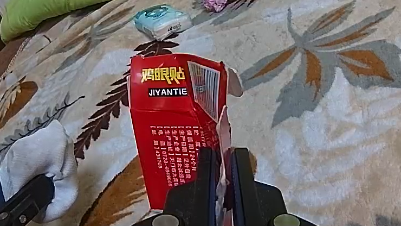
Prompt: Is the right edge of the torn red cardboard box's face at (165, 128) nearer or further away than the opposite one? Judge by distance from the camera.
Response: Nearer

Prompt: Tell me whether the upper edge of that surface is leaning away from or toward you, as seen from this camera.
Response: Toward

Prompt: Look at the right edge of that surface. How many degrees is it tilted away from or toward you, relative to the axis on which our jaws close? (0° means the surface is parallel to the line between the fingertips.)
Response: Toward by 17 degrees

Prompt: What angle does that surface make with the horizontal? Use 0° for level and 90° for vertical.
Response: 60 degrees

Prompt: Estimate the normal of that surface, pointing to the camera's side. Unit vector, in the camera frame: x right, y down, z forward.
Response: x=-0.34, y=0.28, z=-0.90

